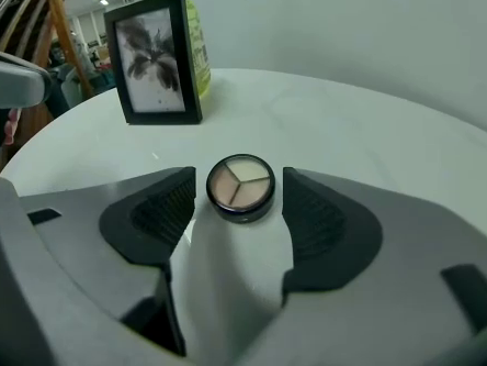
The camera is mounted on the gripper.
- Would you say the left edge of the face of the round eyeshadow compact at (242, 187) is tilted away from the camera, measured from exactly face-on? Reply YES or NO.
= YES
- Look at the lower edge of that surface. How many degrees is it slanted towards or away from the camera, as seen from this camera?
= 27 degrees towards
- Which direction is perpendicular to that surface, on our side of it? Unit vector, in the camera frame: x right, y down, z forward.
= x=-0.12, y=-0.48, z=-0.87
